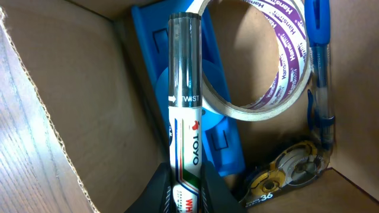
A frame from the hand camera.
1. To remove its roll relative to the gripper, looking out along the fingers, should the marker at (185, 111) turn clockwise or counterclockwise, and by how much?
Turn it clockwise by 1 degree.
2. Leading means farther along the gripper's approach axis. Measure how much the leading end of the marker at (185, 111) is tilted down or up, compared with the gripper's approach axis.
Up by 70 degrees.
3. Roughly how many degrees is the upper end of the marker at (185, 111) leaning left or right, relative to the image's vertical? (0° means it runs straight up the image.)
0 degrees.
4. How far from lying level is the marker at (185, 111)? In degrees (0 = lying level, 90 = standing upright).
8 degrees.
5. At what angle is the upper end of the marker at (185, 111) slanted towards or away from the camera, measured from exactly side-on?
Towards the camera by 7 degrees.
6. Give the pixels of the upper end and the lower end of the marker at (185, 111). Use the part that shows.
(185, 12) and (186, 212)
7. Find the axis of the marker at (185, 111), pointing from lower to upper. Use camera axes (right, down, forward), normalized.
x=0.00, y=-1.00, z=-0.08
